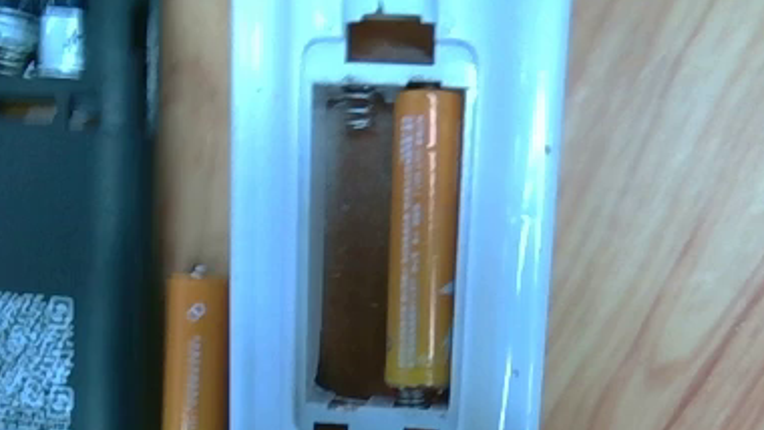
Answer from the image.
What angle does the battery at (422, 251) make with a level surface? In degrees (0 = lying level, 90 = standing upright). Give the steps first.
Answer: Ends: upper (431, 88); lower (413, 403)
Axis, lower to upper (right, down, forward): x=0.05, y=-1.00, z=0.05
Up: x=-0.14, y=-0.04, z=-0.99
Result: 1°.
